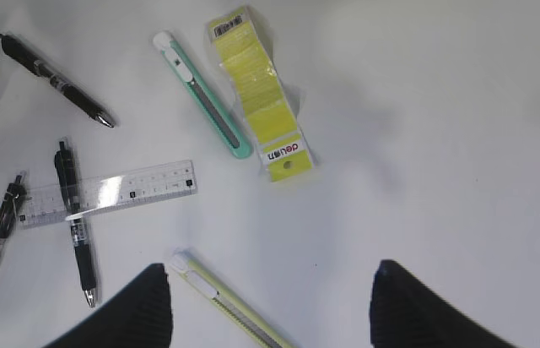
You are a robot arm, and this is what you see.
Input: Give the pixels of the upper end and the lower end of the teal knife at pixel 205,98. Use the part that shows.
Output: 158,33 and 247,157
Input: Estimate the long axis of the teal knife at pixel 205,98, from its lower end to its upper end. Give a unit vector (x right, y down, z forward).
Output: (-0.58, -0.81, 0.11)
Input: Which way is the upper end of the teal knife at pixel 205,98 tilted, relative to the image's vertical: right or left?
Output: left
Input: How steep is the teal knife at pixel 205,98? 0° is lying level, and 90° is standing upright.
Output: 4 deg
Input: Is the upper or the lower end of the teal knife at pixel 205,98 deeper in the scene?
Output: upper
